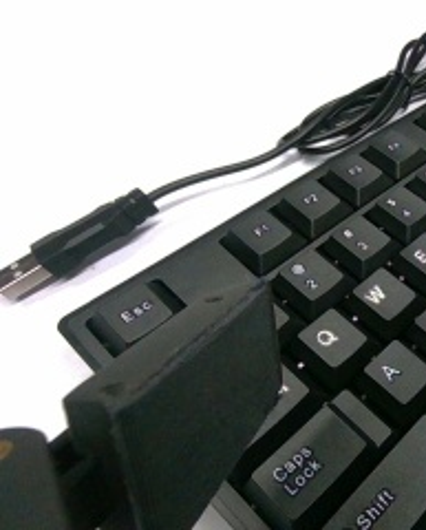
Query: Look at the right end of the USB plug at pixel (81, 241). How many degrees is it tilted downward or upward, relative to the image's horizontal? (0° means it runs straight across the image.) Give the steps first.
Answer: Ends: right (149, 198); left (0, 292)
Result: 32° up
